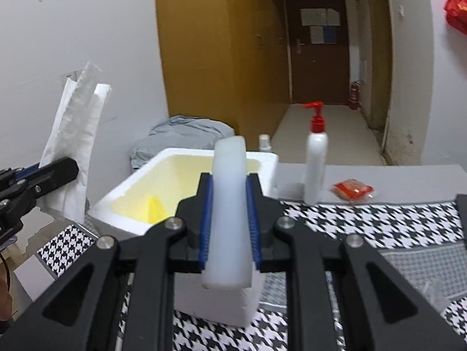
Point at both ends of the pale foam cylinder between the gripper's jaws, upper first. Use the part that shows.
(228, 136) and (230, 289)

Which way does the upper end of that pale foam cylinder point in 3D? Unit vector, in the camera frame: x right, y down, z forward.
(-0.02, -0.80, 0.60)

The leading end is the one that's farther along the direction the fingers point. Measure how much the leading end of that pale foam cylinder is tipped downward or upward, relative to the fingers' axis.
24 degrees upward

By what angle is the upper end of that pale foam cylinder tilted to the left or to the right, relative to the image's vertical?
1 degree to the left

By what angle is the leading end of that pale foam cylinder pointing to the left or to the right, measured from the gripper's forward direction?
1 degree to the left

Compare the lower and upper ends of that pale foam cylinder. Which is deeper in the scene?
The upper end

